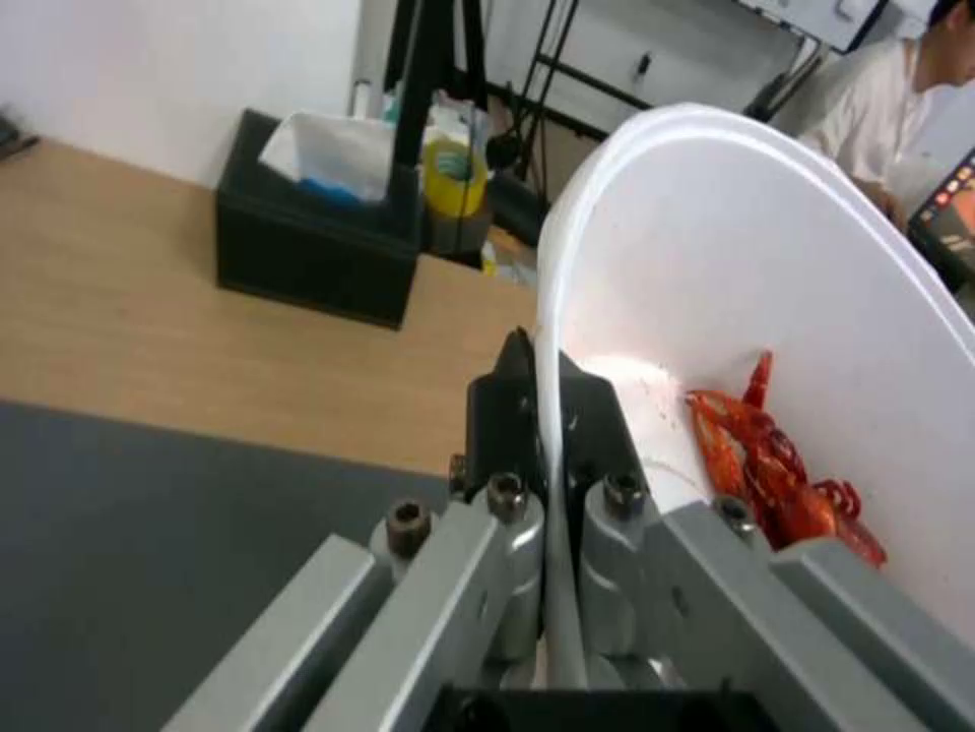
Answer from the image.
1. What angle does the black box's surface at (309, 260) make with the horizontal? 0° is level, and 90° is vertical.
88°
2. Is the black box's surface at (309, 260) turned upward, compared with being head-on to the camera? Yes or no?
no
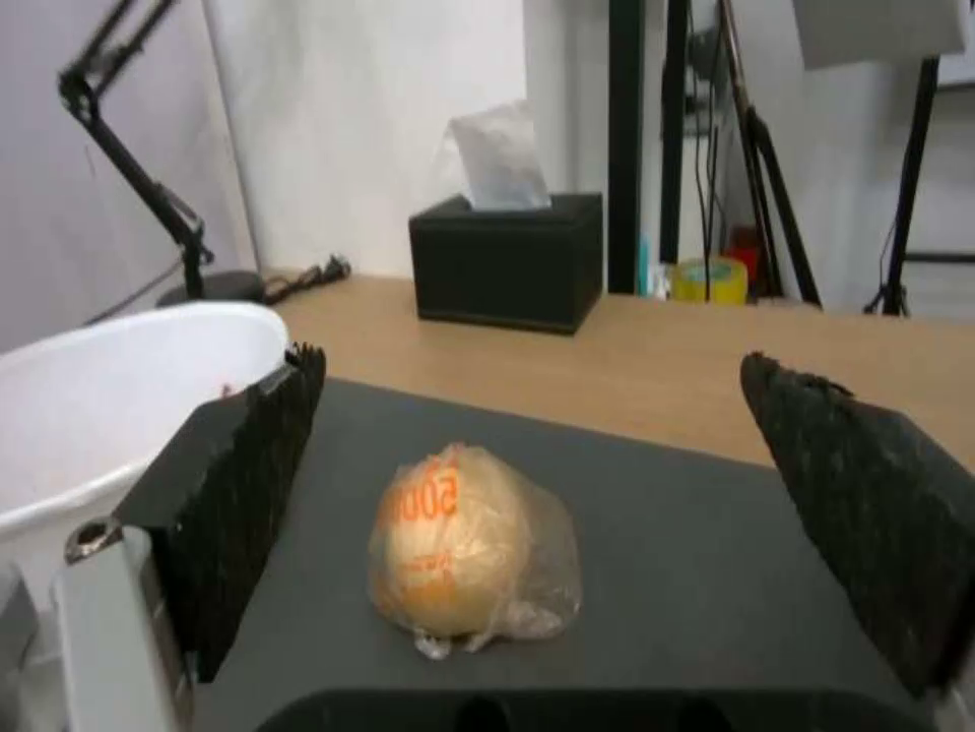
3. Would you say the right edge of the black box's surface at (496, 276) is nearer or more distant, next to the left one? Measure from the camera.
nearer
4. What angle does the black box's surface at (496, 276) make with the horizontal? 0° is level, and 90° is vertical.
89°
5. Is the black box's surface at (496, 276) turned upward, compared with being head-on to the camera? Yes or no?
no
